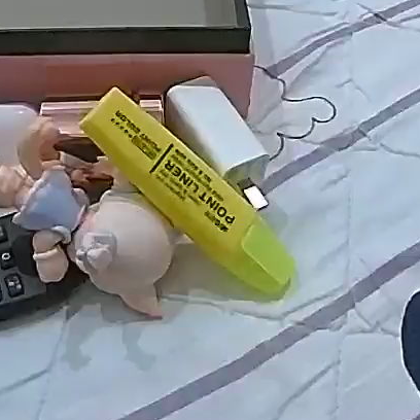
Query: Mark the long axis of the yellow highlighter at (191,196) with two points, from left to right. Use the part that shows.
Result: (96,105) and (287,287)
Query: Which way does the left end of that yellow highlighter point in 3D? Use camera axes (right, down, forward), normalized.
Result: x=-0.70, y=-0.67, z=-0.24
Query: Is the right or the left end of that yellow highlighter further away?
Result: the right end
